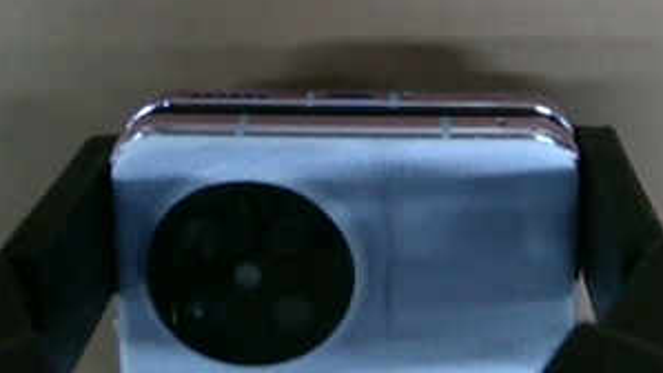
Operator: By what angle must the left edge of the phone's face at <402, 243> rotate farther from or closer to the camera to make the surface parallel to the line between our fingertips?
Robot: Turn it farther from the camera by 1 deg.
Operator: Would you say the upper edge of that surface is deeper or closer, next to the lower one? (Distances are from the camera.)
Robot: Closer.
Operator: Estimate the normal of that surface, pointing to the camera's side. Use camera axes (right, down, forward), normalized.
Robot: [-0.05, 0.46, -0.89]
